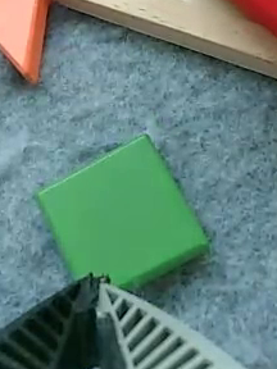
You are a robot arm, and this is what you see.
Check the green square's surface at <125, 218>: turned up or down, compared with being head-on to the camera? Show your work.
Normal (right, down, forward): [-0.14, -0.31, -0.94]
Result: up
